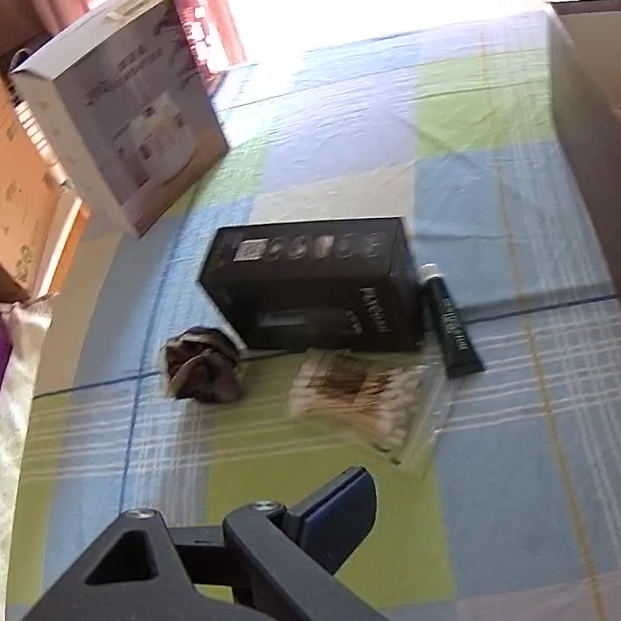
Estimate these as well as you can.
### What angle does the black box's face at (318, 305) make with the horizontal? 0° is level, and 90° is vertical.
89 deg

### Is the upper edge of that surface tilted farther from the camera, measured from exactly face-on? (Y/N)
N

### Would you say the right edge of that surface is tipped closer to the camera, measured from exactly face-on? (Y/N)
Y

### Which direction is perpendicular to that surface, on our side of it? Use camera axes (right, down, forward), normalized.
[-0.25, 0.79, -0.56]

